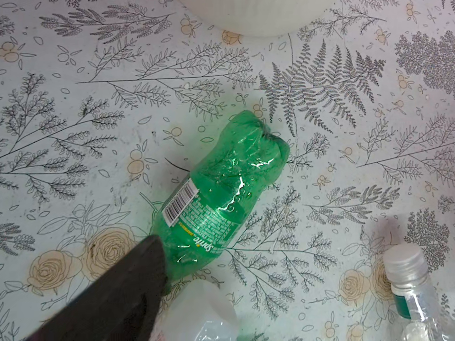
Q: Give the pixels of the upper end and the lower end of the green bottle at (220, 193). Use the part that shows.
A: (268, 126) and (159, 275)
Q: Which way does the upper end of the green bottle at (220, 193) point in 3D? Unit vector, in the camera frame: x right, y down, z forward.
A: x=0.60, y=-0.78, z=-0.15
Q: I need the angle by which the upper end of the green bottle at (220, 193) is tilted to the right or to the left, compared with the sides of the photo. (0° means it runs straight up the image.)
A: Right by 36 degrees.
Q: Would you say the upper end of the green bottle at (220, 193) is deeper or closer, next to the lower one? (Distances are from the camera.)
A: Closer.
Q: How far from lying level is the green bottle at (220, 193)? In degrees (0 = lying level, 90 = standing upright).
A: 10 degrees.
